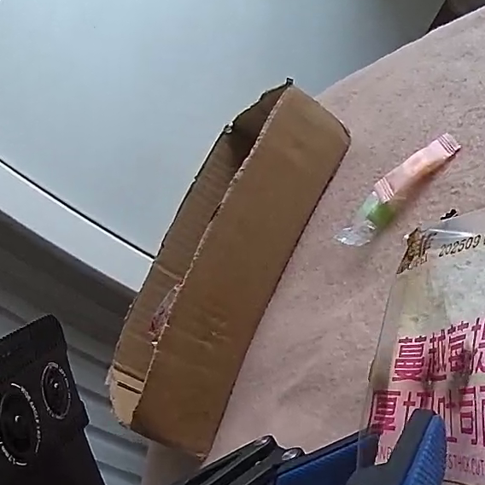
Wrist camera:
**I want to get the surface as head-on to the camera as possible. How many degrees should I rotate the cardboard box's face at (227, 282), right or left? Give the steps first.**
Normal (right, down, forward): (0.40, 0.07, -0.91)
Result: Turn it left by 23°

